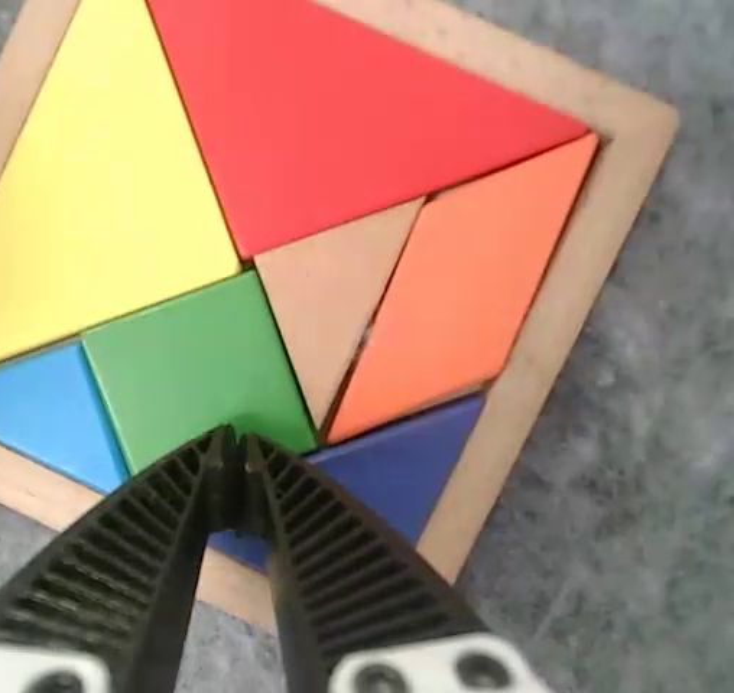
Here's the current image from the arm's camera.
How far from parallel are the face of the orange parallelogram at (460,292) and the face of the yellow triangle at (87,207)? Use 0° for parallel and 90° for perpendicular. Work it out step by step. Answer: Normal (right, down, forward): (0.09, 0.04, -0.99)
Other normal: (0.08, 0.04, -1.00)
Result: 1 degree
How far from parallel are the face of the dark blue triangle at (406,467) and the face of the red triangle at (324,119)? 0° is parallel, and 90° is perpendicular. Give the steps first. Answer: Normal (right, down, forward): (0.08, 0.07, -0.99)
Other normal: (0.09, 0.03, -1.00)
Result: 2 degrees
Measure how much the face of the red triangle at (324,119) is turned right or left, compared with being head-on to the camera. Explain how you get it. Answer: Normal (right, down, forward): (0.09, 0.03, -1.00)
Result: 1 degree right
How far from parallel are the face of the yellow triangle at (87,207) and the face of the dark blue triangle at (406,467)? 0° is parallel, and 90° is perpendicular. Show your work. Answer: Normal (right, down, forward): (0.08, 0.04, -1.00)
Other normal: (0.08, 0.07, -0.99)
Result: 2 degrees
